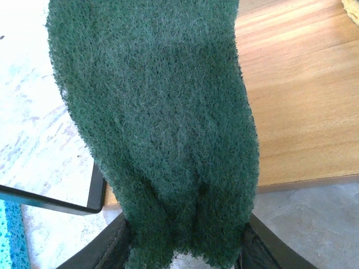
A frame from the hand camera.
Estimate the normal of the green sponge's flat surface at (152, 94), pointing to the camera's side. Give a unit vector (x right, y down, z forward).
[-0.03, 0.13, -0.99]

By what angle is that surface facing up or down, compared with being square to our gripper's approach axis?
up by 18°

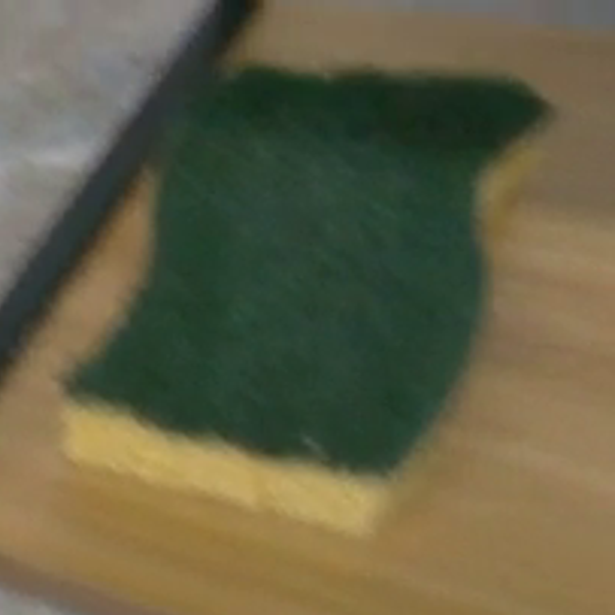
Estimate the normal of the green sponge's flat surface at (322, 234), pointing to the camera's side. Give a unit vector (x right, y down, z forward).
[0.07, -0.75, -0.65]

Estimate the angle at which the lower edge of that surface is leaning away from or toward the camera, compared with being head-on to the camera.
toward the camera by 52°

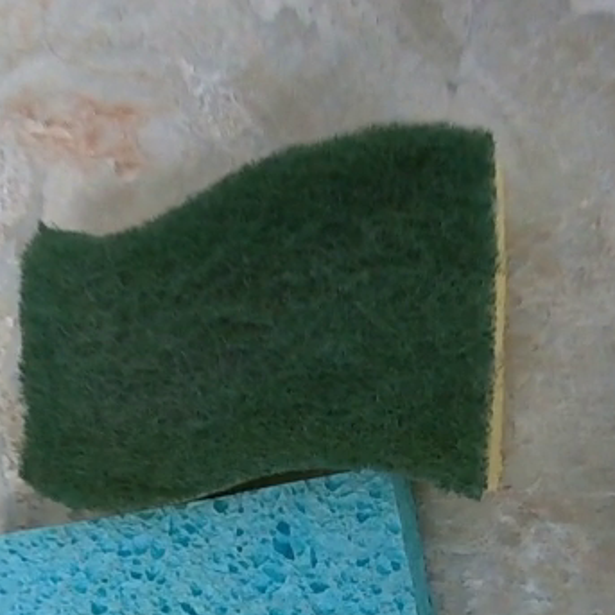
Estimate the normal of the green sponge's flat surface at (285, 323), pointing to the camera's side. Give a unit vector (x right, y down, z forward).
[-0.35, -0.16, -0.92]

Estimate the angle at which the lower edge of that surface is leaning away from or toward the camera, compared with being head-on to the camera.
toward the camera by 9°

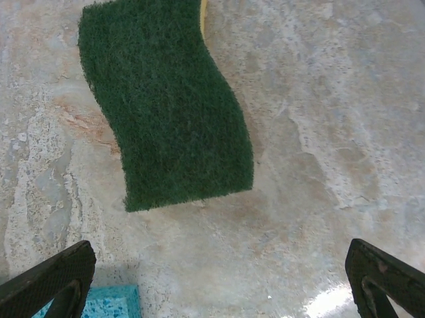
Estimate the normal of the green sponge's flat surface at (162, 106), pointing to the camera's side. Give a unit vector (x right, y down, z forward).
[-0.14, 0.01, -0.99]

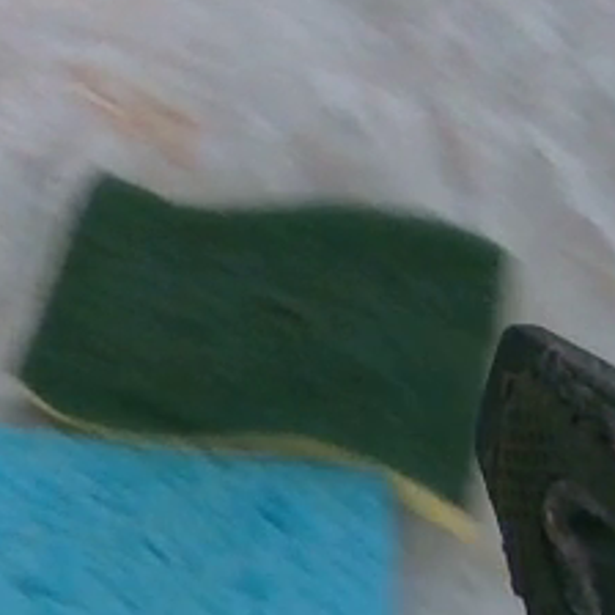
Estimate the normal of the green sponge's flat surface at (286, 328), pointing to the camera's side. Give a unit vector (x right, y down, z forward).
[0.00, -0.42, -0.91]

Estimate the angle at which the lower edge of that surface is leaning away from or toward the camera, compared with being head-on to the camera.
toward the camera by 24°

